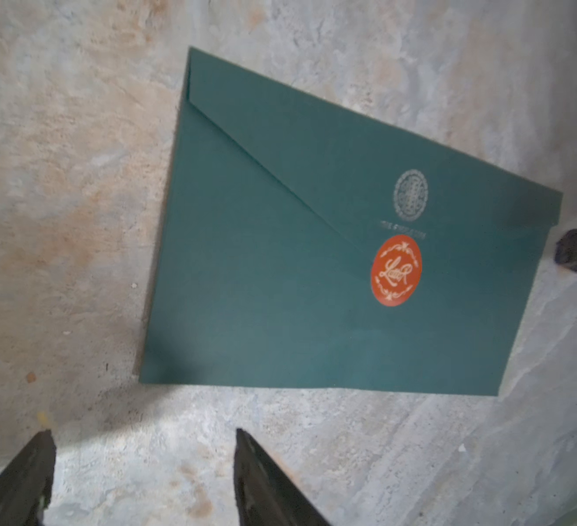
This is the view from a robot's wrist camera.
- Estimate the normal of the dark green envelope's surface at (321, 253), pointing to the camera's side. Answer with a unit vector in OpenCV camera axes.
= [0.65, 0.15, -0.75]
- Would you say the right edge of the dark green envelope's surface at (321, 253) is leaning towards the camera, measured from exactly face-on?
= No.
